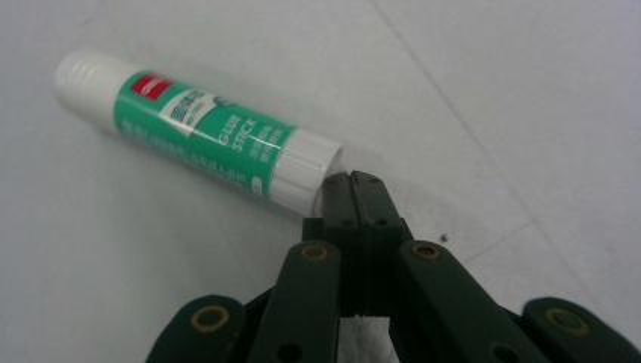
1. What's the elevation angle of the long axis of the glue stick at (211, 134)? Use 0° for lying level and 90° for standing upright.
0 degrees
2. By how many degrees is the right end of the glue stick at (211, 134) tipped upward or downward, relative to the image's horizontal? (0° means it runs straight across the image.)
downward by 23 degrees
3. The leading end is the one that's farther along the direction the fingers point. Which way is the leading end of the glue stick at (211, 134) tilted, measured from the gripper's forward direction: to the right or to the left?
to the left
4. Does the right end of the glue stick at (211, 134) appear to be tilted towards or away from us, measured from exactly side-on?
towards us
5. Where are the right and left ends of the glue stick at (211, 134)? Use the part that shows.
(328, 184) and (57, 68)
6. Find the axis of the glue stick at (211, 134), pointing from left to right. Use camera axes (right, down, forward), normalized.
(0.91, 0.39, -0.16)
